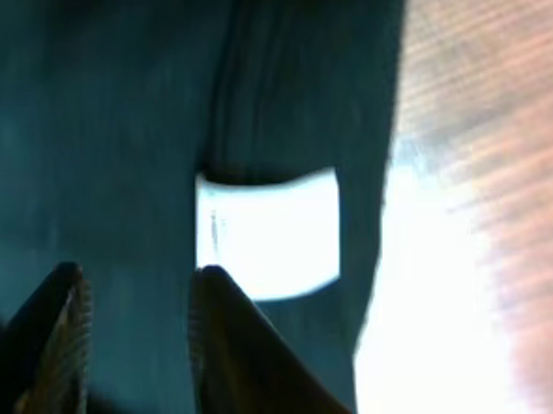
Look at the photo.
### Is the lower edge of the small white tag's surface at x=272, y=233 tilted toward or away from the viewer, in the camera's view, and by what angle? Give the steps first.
Normal (right, down, forward): (0.12, 0.51, -0.85)
Result: Away from the viewer by 33 degrees

